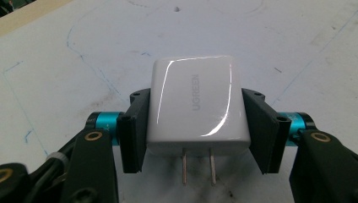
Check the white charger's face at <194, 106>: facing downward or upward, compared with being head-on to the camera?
up

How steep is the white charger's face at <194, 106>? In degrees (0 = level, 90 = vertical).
3 degrees

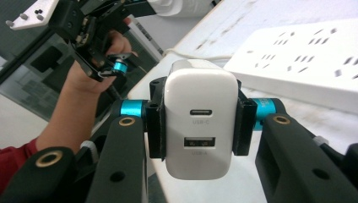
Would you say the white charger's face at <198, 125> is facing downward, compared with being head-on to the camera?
yes

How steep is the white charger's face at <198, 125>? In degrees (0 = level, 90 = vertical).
73 degrees

